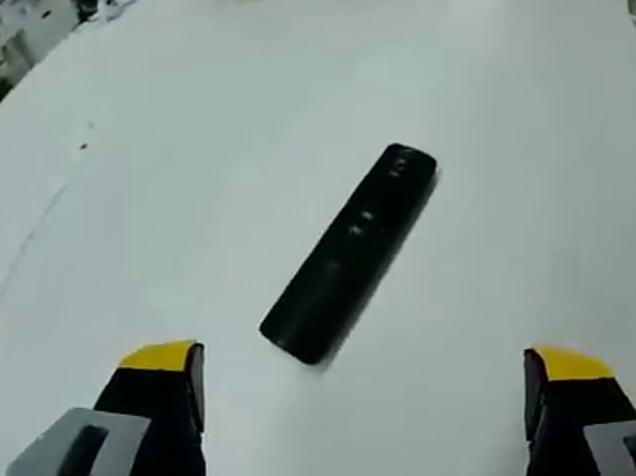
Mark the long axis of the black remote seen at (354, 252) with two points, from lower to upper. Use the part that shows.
(288, 353) and (419, 149)
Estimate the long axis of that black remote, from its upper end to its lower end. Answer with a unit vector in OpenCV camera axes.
(-0.55, 0.79, -0.28)
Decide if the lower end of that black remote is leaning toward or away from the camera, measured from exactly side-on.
toward
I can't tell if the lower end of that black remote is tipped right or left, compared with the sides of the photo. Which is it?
left
